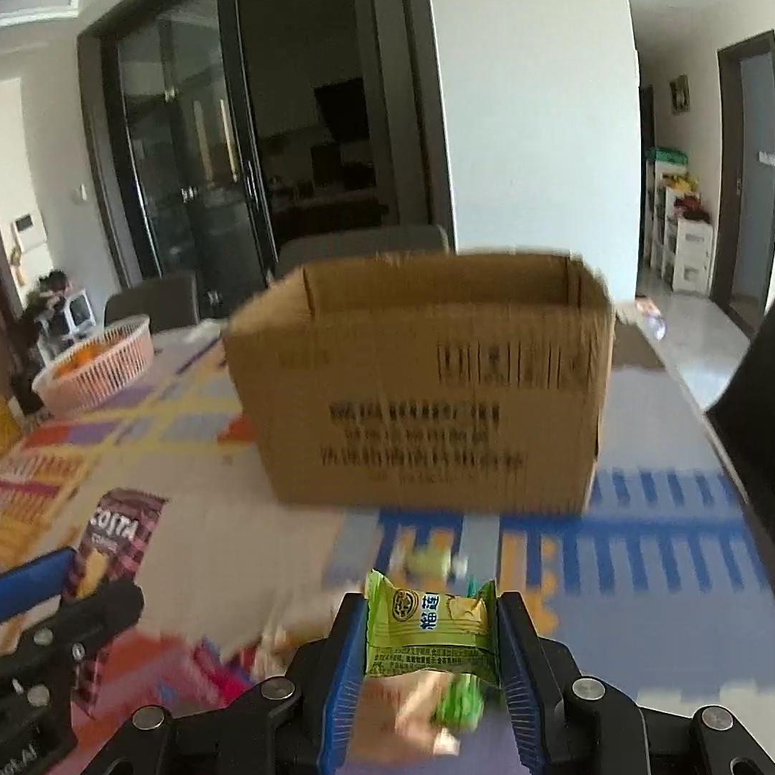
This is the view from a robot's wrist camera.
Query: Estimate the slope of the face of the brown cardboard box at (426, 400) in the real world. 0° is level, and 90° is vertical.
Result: 89 deg
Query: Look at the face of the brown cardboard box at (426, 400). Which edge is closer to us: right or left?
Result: right
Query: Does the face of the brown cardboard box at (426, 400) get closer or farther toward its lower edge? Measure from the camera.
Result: farther
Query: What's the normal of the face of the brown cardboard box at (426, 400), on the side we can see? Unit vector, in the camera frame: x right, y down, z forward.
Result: (-0.23, 0.52, -0.83)
